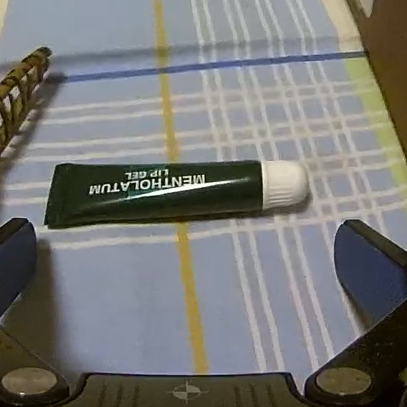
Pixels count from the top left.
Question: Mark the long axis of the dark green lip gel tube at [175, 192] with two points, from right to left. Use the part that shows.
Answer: [307, 182] and [42, 198]

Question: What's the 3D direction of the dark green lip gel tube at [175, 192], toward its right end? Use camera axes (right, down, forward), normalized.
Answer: (0.99, -0.06, -0.09)

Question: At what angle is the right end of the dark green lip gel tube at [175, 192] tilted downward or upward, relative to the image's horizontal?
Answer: upward by 3 degrees

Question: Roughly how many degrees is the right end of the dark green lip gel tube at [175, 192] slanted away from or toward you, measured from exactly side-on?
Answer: toward me by 8 degrees

